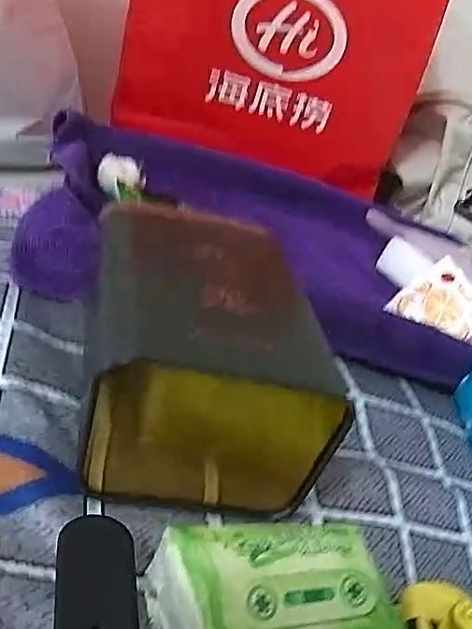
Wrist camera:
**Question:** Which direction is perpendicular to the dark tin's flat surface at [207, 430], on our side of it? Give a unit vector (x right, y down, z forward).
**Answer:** [0.15, 0.54, -0.83]

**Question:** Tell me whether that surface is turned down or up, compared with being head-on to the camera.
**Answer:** Down

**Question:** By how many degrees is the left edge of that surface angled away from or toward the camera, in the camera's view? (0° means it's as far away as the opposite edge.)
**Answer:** Toward by 8°

